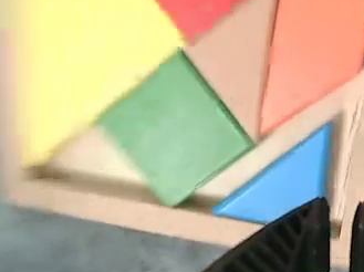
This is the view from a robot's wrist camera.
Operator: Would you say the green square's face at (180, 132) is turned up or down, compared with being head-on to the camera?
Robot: Down
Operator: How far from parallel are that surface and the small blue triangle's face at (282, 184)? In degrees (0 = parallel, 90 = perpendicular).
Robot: 5 degrees
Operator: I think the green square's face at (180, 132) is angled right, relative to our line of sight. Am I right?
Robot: No
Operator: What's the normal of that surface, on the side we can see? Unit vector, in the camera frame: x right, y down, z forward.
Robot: (-0.45, 0.23, -0.86)
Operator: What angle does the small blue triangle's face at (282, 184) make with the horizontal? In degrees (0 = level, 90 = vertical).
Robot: 1 degree
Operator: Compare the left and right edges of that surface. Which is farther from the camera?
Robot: The left edge
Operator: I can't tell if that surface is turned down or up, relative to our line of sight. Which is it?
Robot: Down
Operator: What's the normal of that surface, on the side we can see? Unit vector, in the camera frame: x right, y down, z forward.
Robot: (-0.40, 0.30, -0.87)
